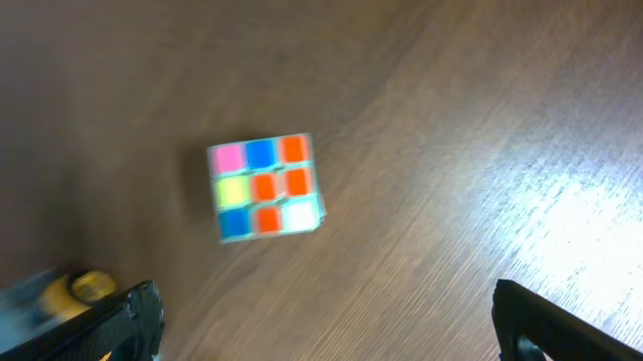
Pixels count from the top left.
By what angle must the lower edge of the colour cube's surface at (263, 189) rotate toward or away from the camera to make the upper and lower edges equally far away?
turn it 2 degrees toward the camera
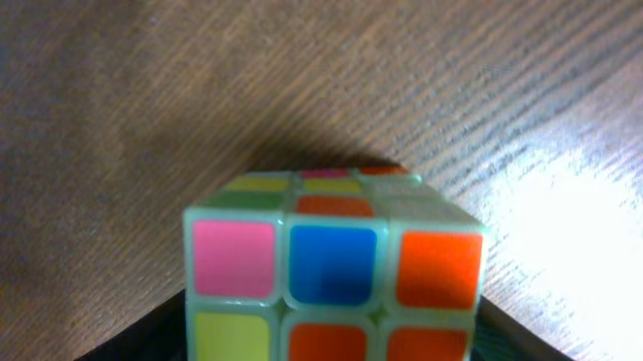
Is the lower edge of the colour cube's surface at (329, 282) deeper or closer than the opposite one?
deeper
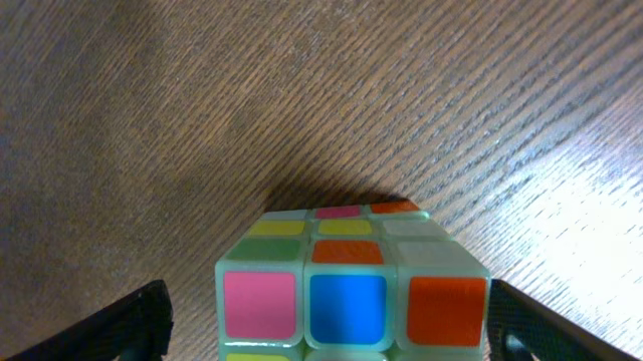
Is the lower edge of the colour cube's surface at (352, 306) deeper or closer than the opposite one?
deeper
